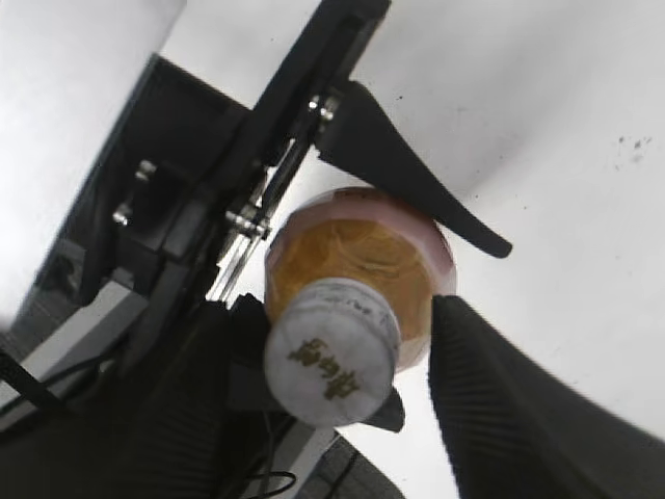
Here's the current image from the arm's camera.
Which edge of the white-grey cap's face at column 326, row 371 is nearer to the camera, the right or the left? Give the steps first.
Normal (right, down, forward): [-0.14, 0.17, -0.97]
Result: The right edge

